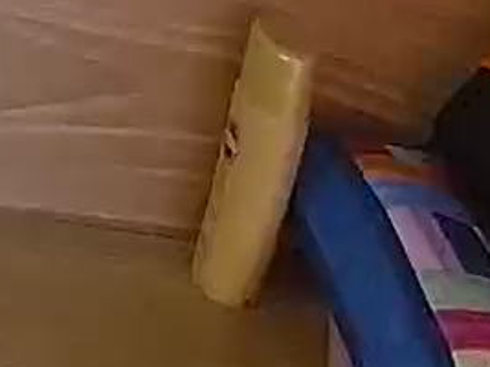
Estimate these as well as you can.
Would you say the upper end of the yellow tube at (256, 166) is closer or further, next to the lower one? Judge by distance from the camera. closer
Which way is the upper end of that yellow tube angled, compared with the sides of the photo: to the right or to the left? right
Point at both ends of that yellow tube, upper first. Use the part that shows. (284, 28) and (221, 303)
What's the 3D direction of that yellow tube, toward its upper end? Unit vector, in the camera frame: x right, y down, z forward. [0.23, -0.88, -0.40]
